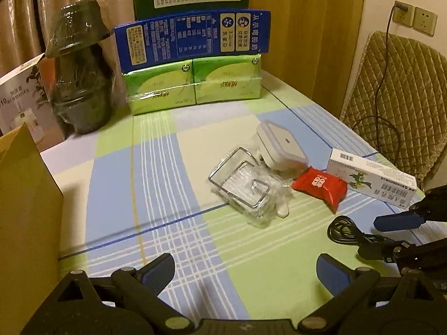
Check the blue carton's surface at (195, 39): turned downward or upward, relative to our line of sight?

down

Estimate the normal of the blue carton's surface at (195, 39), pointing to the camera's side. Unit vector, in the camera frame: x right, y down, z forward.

[0.21, 0.64, -0.74]

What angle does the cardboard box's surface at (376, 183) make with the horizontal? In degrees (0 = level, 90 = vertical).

87°

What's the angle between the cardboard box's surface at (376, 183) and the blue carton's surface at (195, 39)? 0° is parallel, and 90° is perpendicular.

41°

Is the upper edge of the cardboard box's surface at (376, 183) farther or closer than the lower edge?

closer

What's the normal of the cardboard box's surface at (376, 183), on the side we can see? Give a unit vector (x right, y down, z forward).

[-0.49, 0.55, -0.68]

